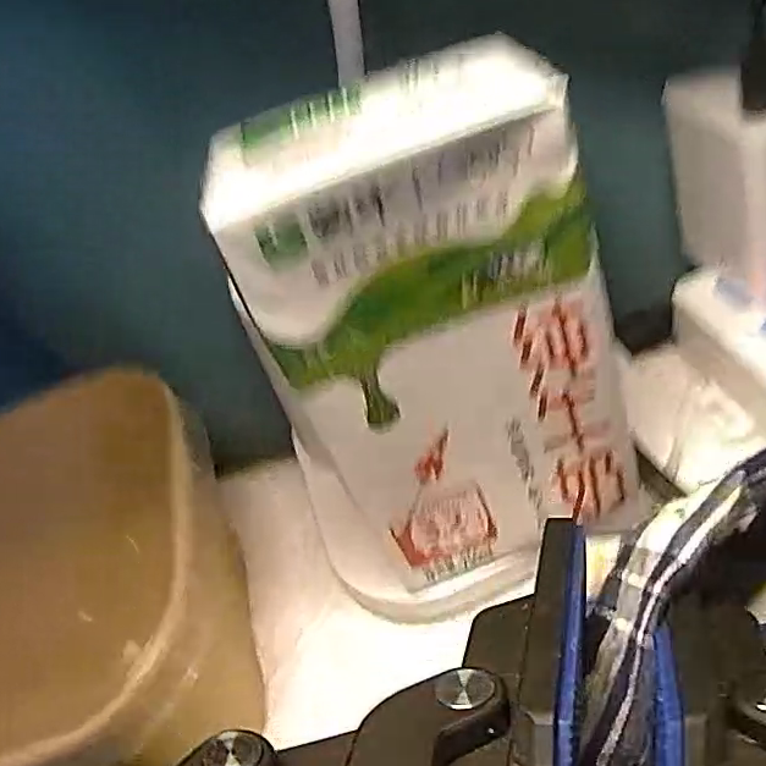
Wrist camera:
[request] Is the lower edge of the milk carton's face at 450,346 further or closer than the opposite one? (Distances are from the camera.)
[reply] further
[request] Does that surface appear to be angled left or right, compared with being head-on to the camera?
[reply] right
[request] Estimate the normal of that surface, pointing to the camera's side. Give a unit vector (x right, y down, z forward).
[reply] x=0.16, y=0.56, z=-0.82
